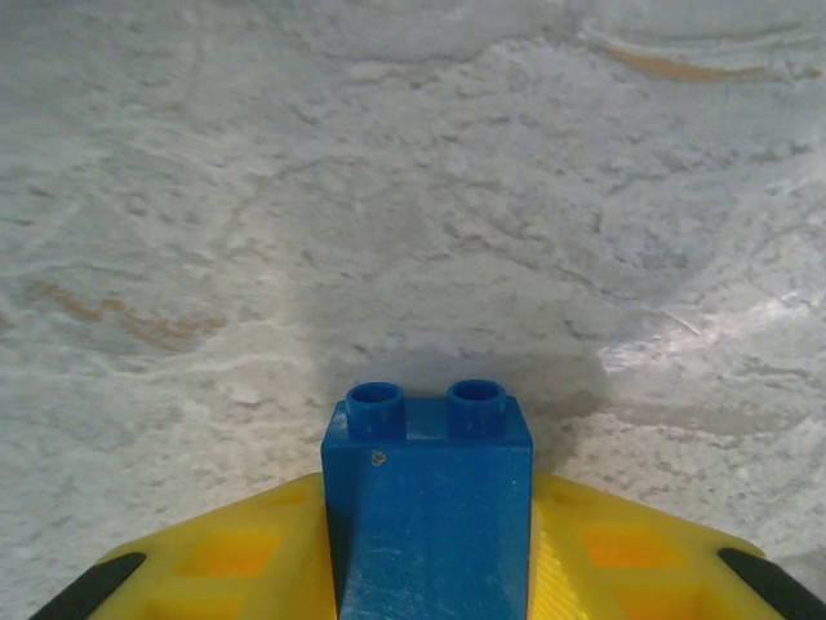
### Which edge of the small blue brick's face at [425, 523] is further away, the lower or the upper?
The lower edge.

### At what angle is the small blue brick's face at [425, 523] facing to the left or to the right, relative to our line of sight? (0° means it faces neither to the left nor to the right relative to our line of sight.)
2 degrees to the left.

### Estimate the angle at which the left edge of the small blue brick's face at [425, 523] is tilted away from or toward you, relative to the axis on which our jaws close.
1 degree away from me.

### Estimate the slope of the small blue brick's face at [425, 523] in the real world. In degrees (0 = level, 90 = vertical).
1 degree.

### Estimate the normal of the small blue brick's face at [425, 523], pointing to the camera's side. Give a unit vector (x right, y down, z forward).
(-0.04, 0.23, -0.97)

